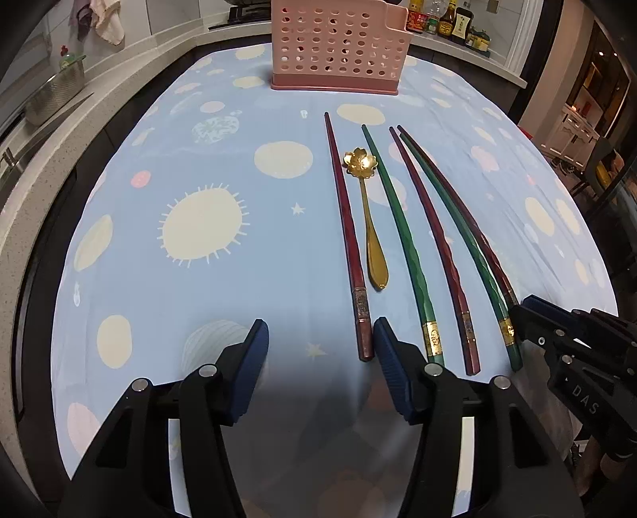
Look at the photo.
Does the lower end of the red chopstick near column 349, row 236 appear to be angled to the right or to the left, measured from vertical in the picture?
Right.

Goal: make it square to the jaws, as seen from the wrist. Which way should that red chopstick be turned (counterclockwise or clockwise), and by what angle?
Turn it 6 degrees CW.

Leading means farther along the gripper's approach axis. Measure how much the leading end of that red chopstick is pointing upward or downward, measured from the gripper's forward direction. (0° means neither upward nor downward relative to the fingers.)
46 degrees up.

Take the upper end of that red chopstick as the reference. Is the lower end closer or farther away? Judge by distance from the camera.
Closer.

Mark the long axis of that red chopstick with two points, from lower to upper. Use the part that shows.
column 367, row 361 and column 325, row 112

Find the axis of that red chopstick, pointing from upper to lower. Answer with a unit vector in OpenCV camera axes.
[0.07, 0.88, -0.48]

